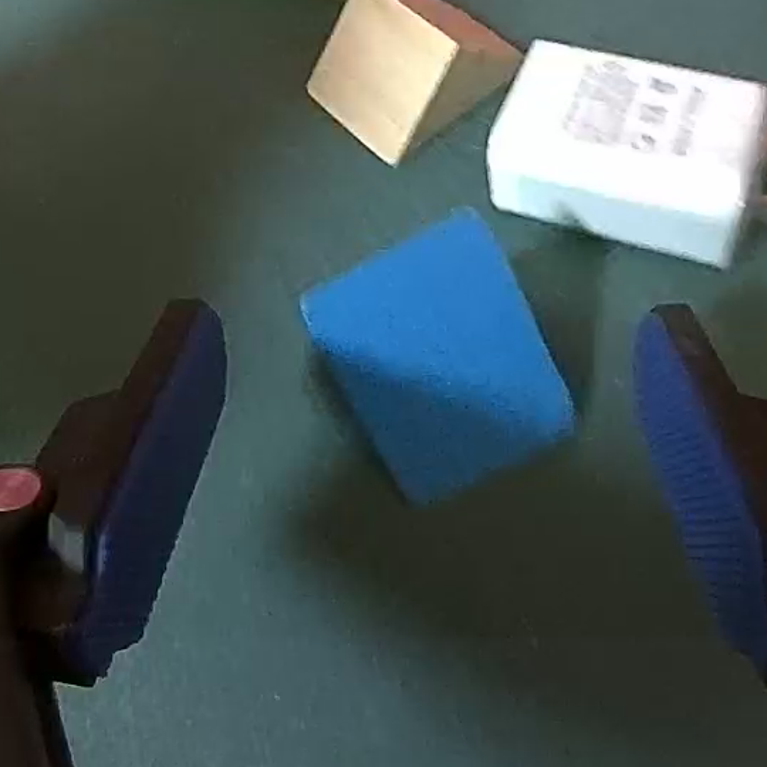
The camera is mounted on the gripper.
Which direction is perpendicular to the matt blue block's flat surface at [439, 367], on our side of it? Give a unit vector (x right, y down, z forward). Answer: (0.15, 0.31, -0.94)
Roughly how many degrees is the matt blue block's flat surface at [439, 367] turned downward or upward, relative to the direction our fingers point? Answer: 16 degrees upward
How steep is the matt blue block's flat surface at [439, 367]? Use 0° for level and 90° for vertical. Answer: 46 degrees
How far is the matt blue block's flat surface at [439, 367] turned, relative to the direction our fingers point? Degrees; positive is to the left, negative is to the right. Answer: -11
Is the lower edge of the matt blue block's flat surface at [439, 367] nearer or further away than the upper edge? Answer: further away
